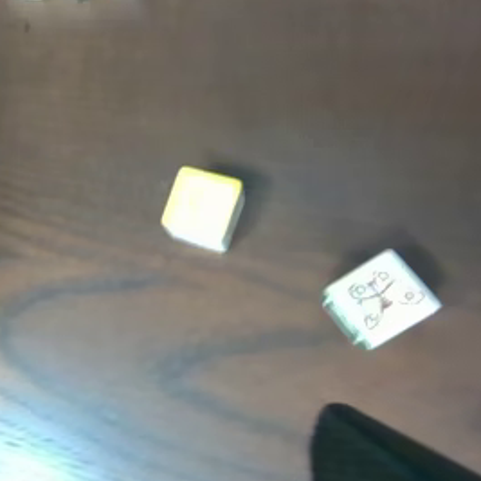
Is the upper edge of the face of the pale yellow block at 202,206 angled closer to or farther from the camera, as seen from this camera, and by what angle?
Farther by 15 degrees

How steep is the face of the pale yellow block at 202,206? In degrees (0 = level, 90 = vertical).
2 degrees

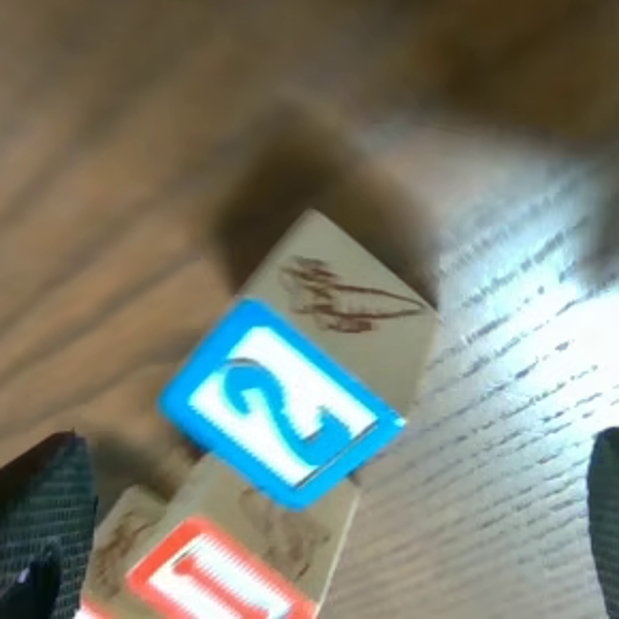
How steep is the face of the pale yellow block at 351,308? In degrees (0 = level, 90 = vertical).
86 degrees

